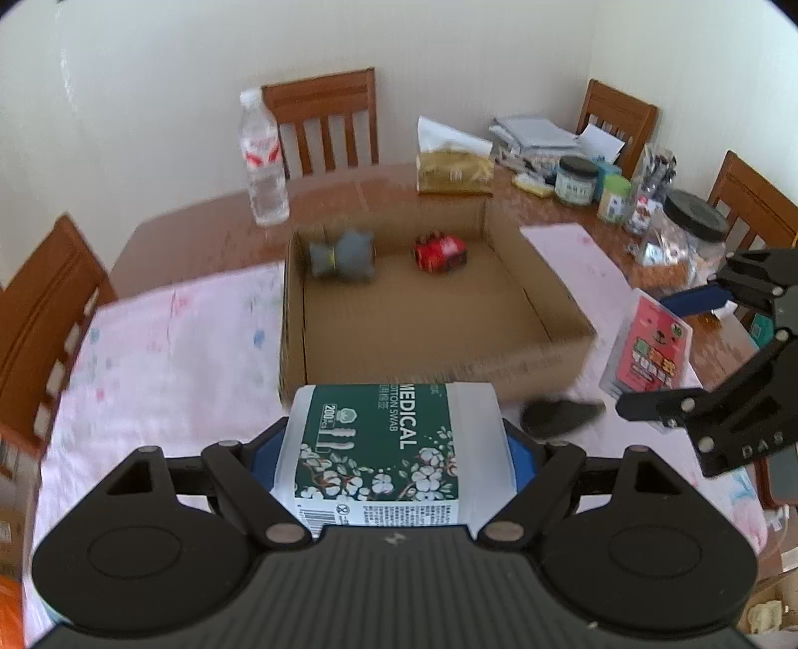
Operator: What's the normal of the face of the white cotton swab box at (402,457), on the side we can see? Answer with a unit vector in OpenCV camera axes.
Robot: (0.00, -0.81, -0.59)
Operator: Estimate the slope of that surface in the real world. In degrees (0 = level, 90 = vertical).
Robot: 10°.
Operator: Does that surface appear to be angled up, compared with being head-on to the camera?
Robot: Yes.
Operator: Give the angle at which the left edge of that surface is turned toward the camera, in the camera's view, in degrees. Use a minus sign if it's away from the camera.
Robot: 0
